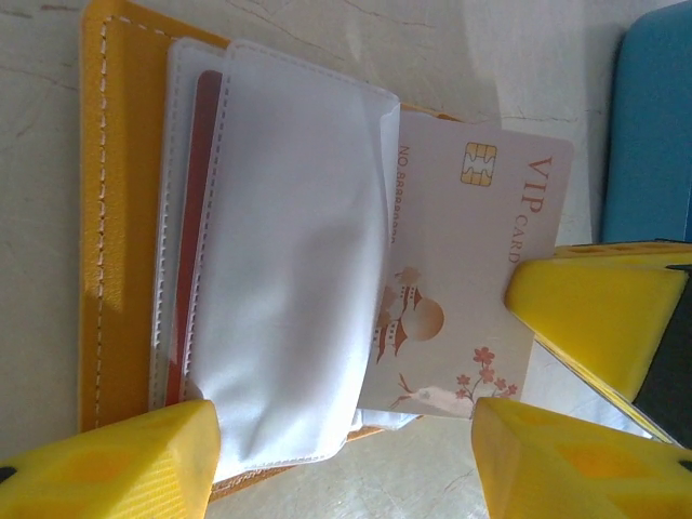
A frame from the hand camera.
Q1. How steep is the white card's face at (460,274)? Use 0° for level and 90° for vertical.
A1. 38 deg.

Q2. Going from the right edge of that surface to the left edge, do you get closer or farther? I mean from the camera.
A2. Closer.

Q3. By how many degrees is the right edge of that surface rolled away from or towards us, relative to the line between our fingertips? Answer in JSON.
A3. {"direction": "away", "degrees": 3}

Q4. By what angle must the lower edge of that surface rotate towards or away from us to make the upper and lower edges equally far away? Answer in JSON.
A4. {"turn": "towards", "degrees": 12}

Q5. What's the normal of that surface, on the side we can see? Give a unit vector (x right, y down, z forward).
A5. (0.07, 0.16, -0.98)

